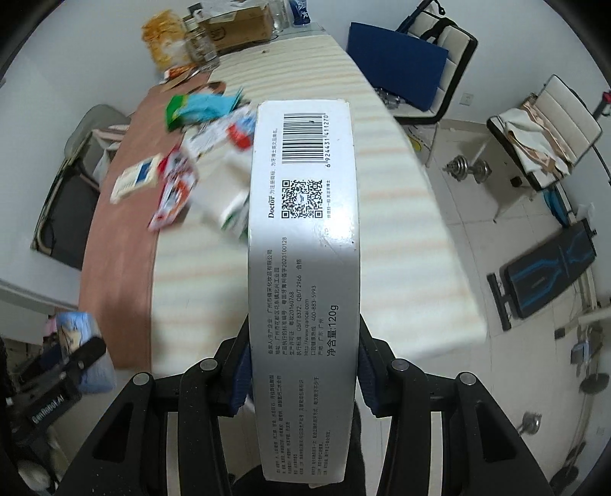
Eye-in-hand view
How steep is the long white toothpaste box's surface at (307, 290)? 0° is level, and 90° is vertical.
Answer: 17°.
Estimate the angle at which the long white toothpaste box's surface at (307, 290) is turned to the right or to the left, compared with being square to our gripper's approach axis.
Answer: 1° to the left.
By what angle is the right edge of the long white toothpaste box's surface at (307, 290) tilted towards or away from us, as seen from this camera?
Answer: 0°.
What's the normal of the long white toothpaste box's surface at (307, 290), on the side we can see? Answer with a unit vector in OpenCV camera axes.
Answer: x=-0.01, y=-0.10, z=-1.00
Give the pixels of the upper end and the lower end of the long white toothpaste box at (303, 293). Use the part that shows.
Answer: (302, 99) and (303, 484)
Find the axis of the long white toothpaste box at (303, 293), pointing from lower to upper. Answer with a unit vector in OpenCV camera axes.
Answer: x=0.00, y=-1.00, z=0.10
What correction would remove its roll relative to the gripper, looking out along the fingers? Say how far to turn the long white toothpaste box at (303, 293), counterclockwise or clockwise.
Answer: 0°.
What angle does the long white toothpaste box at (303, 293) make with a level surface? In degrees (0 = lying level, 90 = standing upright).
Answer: 16°.
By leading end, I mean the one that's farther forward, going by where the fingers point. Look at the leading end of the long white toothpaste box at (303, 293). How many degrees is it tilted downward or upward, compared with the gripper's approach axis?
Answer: 73° upward.
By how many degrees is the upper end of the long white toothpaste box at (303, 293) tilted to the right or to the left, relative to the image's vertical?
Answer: 0°.
